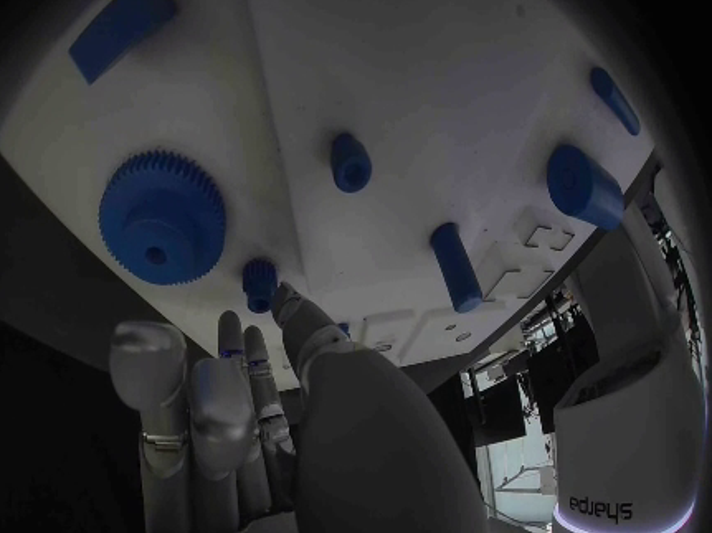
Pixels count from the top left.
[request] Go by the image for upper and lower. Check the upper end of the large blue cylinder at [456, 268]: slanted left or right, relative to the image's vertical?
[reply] left
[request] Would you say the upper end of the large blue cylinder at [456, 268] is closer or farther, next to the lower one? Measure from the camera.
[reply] farther
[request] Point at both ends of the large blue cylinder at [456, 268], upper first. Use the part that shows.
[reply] [439, 227] and [471, 310]
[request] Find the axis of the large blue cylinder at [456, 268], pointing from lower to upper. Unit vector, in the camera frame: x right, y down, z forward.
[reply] [-0.25, -0.79, 0.56]
